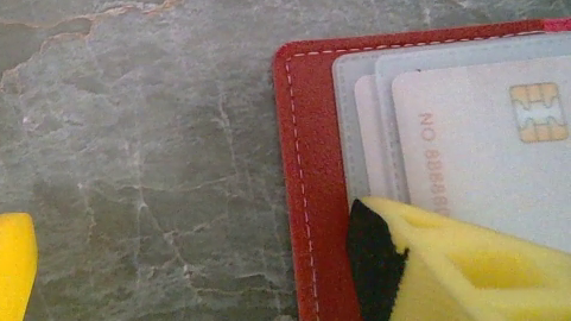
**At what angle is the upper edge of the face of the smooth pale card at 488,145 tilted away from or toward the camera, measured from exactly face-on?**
2 deg toward.

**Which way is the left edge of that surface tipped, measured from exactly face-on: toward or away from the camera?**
Toward.

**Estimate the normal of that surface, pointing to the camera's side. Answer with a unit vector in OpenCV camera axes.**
(0.11, 0.08, -0.99)

